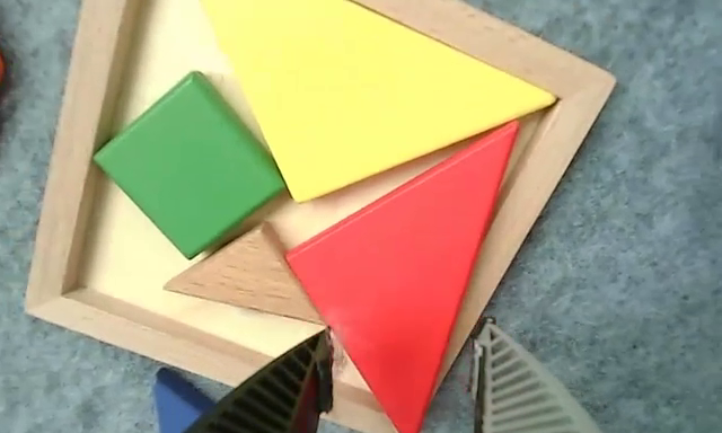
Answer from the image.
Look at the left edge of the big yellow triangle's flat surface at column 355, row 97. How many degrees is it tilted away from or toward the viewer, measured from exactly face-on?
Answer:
Away from the viewer by 1°.
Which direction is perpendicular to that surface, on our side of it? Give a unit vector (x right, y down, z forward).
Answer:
x=-0.01, y=0.25, z=-0.97
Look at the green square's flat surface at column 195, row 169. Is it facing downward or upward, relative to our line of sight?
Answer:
Downward.
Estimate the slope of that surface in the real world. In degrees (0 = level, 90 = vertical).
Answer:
1°.
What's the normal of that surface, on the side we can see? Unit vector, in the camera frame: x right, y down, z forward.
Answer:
x=-0.02, y=0.27, z=-0.96
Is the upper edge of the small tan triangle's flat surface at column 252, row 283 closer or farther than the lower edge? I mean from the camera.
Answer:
Closer.
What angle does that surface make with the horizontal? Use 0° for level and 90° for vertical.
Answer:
2°.
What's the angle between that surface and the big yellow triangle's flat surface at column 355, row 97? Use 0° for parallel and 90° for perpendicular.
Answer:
3°.
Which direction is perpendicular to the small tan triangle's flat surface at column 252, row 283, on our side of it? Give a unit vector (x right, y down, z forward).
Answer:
x=-0.04, y=0.30, z=-0.95
